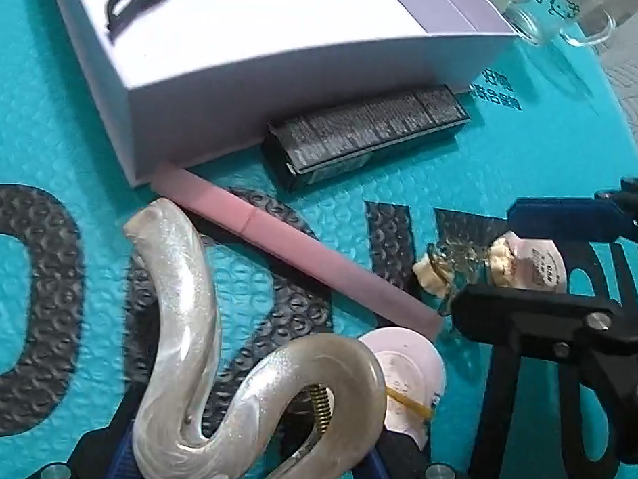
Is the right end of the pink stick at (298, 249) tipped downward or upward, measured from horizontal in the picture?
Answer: downward
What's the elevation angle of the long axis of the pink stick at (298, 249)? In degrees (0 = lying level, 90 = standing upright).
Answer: 2°
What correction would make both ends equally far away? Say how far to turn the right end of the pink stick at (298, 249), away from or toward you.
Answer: turn it 6° toward me
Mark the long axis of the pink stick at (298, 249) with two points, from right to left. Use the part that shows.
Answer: (439, 331) and (152, 173)
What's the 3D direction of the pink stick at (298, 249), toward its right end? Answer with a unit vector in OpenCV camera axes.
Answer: x=0.87, y=0.48, z=0.12
